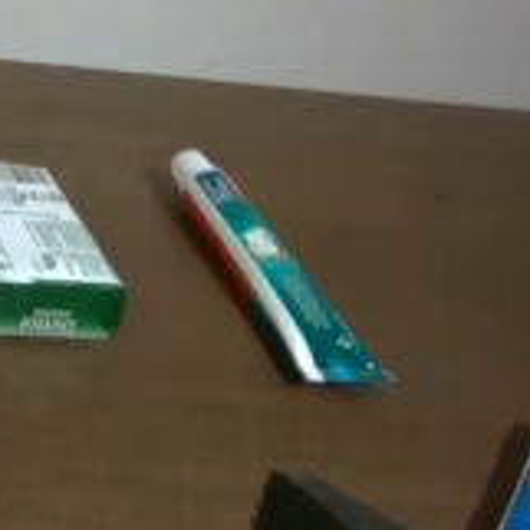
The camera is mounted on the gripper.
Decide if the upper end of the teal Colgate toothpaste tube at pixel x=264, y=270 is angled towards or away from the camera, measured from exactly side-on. Away
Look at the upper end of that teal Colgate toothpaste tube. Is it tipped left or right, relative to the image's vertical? Left
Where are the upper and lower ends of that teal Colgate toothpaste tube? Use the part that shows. x=180, y=153 and x=354, y=398
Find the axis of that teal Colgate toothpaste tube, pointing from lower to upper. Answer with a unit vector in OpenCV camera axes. (-0.40, -0.64, 0.66)
